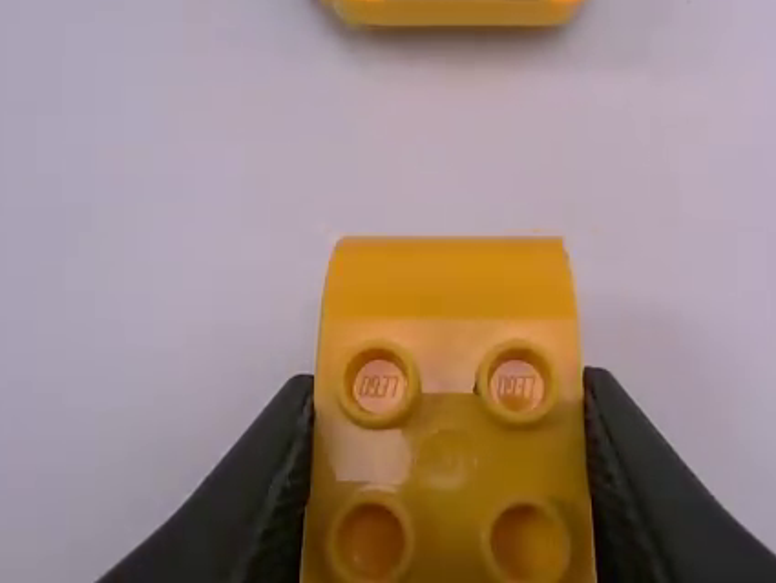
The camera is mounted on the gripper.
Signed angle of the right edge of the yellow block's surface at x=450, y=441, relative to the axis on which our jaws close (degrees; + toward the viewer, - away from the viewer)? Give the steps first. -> Normal (right, down, forward): [-0.07, -0.20, -0.98]
Line between the fingertips: [1.00, 0.00, -0.09]
Result: -1
